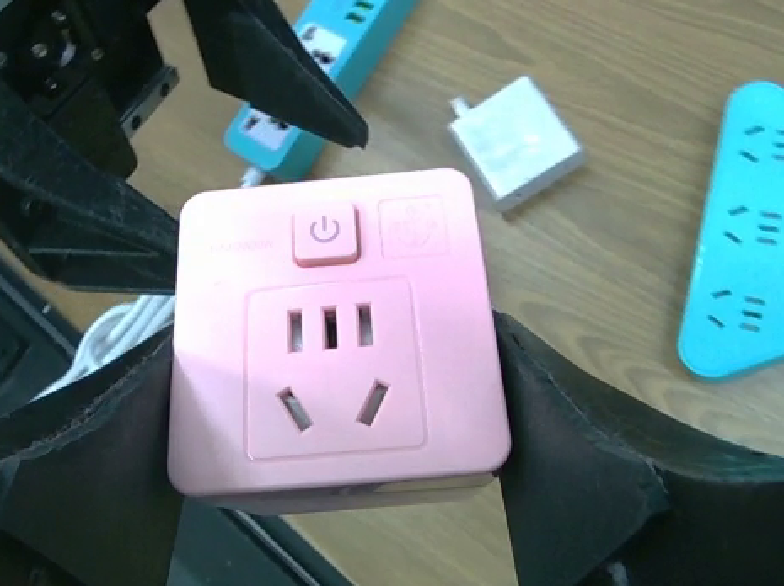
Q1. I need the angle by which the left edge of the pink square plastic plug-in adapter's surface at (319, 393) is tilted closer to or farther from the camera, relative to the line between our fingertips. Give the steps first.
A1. Normal (right, down, forward): (-0.02, -0.29, -0.96)
Line between the fingertips: (1.00, -0.01, 0.03)
Result: 2° farther from the camera

